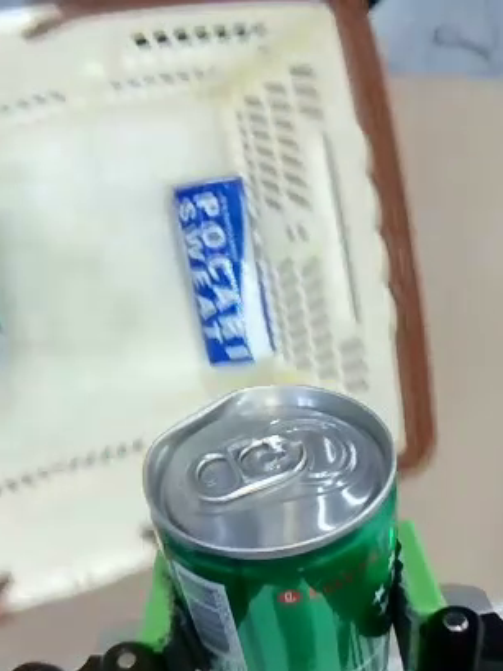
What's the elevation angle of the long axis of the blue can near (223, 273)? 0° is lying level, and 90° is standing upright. 1°
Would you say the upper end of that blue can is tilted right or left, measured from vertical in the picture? left
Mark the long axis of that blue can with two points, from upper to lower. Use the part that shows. (205, 181) and (241, 365)
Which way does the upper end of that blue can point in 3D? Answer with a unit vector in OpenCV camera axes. (-0.19, -0.97, -0.16)
